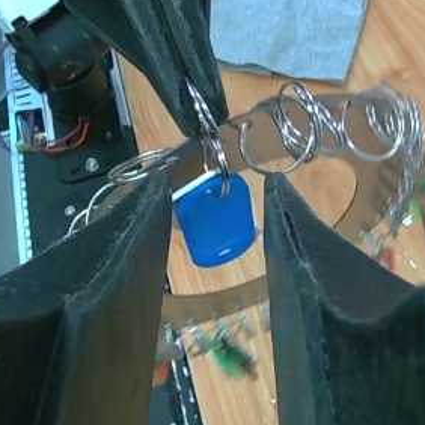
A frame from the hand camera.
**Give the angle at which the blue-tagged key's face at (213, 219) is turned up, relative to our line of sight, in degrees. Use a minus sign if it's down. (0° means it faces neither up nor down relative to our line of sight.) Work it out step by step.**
Normal (right, down, forward): x=0.22, y=0.60, z=-0.77
Result: -39

